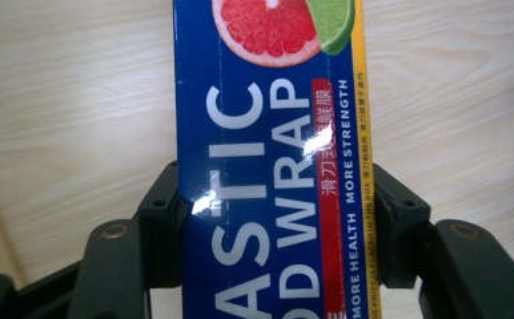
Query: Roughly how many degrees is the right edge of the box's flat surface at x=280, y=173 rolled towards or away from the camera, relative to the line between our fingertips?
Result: 0°.
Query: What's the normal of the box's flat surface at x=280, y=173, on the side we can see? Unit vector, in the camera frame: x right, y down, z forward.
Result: x=0.06, y=-0.09, z=-0.99
